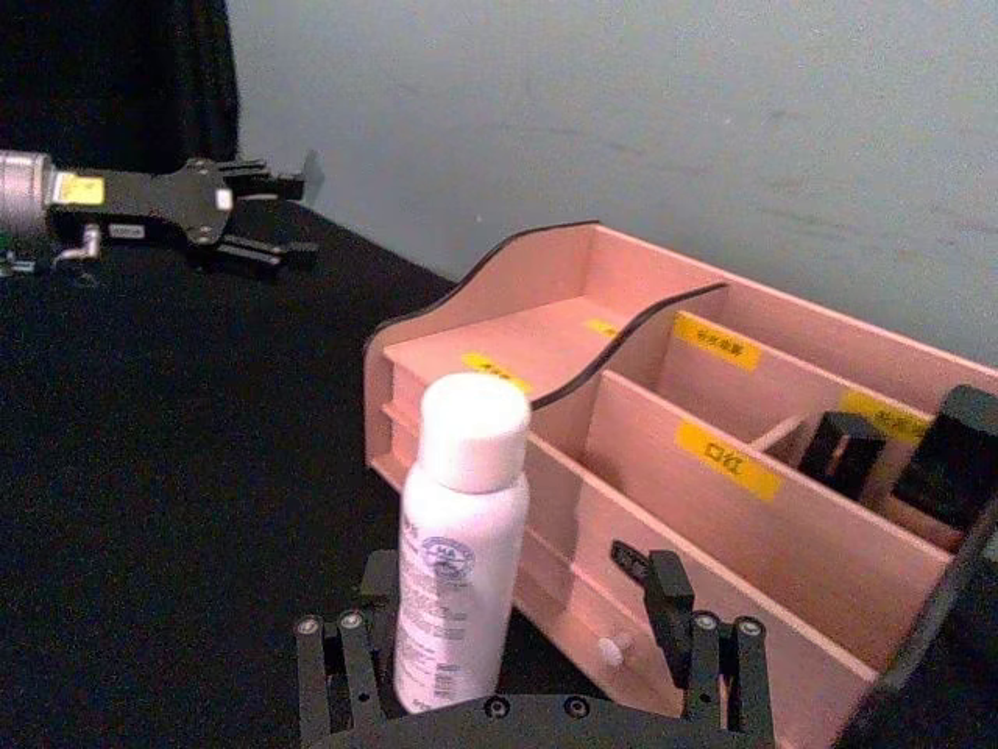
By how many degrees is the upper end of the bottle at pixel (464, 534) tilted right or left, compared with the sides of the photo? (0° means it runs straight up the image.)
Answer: Right by 7 deg.
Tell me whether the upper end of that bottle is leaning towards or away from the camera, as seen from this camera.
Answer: Towards.
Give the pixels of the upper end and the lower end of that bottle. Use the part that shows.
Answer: (483, 374) and (443, 716)
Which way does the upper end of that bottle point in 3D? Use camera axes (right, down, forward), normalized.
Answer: x=0.12, y=-0.91, z=-0.40
